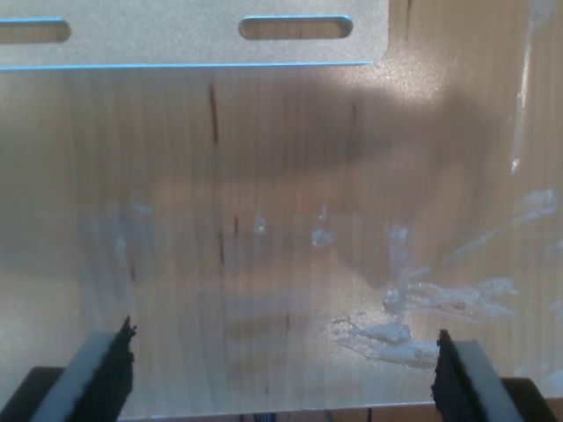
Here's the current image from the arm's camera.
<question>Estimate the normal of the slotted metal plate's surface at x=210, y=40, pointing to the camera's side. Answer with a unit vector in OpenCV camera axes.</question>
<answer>(0.08, 0.21, -0.97)</answer>
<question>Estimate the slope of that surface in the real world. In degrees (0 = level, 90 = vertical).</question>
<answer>1 deg</answer>
